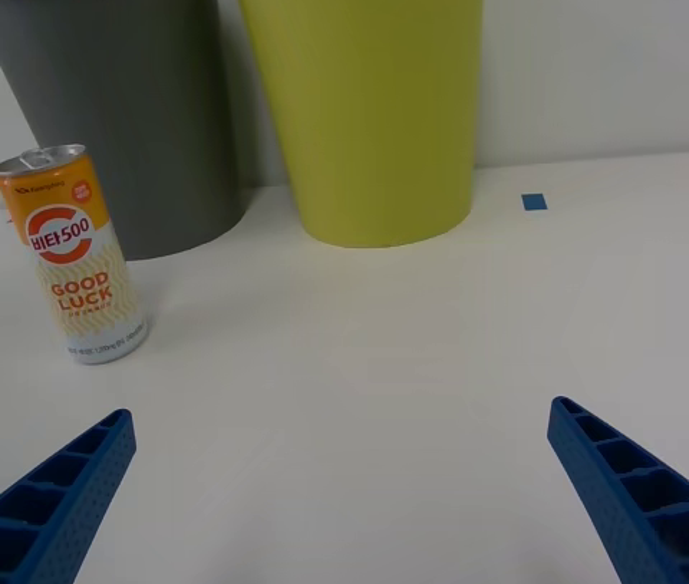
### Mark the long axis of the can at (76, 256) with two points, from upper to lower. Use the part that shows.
(36, 148) and (114, 359)

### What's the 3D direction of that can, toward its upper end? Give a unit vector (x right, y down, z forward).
[-0.12, -0.86, -0.50]

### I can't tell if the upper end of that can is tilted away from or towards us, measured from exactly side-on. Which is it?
towards

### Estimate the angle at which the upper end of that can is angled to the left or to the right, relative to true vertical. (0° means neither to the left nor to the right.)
right by 1 deg

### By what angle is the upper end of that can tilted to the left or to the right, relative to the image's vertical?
left by 20 deg

